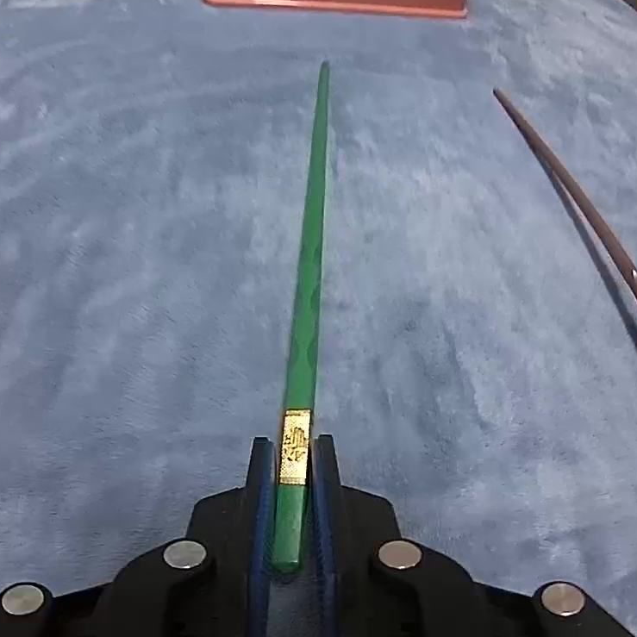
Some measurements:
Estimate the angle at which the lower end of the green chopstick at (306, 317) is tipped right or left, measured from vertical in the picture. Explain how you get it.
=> Ends: lower (284, 572); upper (325, 62)
Result: left by 5°
